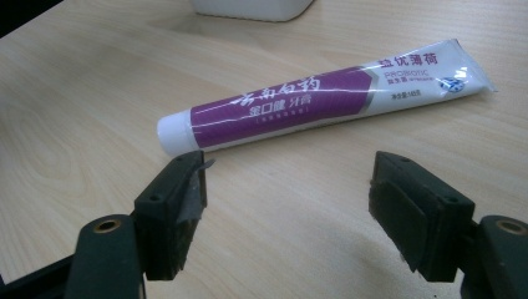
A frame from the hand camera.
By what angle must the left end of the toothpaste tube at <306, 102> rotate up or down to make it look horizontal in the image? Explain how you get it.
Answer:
Ends: left <158, 137>; right <490, 59>
Result: Turn it 13° up.
